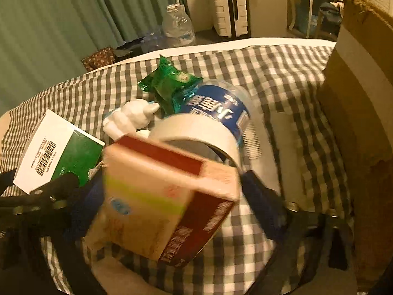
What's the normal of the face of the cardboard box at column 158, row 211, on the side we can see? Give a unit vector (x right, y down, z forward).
[-0.12, 0.38, -0.92]

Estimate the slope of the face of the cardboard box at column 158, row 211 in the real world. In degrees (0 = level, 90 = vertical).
47°

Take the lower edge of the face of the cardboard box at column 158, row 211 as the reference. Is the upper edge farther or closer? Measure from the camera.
Closer

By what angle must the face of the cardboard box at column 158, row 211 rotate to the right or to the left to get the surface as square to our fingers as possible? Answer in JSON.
{"turn": "right", "degrees": 14}

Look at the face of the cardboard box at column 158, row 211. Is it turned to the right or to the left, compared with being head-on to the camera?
Left

